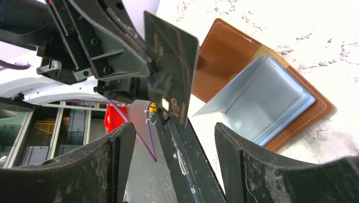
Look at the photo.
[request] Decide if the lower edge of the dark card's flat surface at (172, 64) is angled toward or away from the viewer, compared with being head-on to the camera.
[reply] Away from the viewer.
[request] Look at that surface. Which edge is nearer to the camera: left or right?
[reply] The right edge.
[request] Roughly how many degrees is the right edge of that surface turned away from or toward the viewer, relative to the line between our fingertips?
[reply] 47 degrees toward the viewer.
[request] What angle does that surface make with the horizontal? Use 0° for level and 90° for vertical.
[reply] 31 degrees.
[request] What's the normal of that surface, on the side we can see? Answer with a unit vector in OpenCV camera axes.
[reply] [-0.73, 0.43, -0.53]
